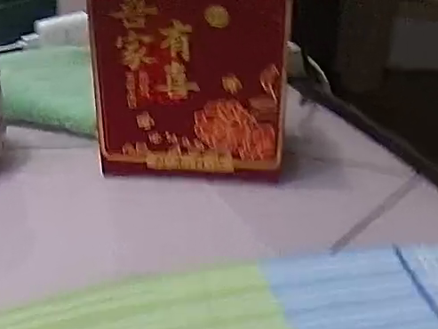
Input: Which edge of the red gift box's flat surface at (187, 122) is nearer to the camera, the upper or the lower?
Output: the upper edge
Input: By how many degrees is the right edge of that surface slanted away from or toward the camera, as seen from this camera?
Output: toward the camera by 8°
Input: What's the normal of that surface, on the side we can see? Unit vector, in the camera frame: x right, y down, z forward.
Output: (-0.09, 0.43, -0.90)
